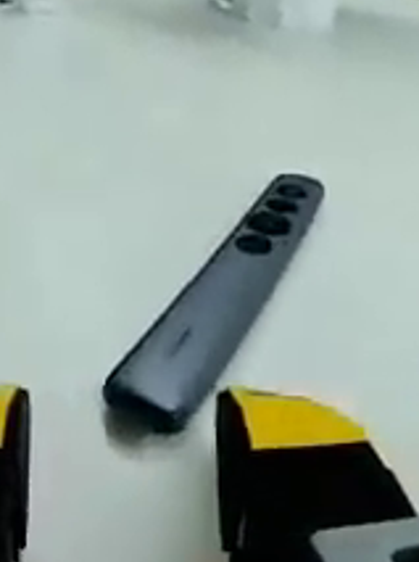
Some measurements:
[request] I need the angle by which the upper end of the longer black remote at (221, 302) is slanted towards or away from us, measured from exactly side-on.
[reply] 52 degrees away from us.
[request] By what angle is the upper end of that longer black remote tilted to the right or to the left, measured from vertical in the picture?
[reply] 37 degrees to the right.
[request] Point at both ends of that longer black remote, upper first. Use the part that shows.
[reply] (309, 176) and (125, 421)
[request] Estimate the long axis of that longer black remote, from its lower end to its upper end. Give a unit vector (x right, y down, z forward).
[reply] (0.42, -0.51, 0.75)
